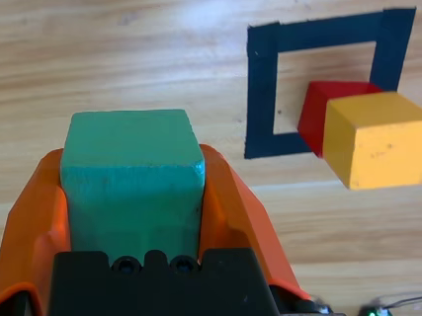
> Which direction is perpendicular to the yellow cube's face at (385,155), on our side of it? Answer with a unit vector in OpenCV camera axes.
[0.13, 0.51, -0.85]
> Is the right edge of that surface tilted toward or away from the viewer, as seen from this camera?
Away from the viewer
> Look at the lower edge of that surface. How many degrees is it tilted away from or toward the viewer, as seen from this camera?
34 deg away from the viewer
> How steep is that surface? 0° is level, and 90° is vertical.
2 deg
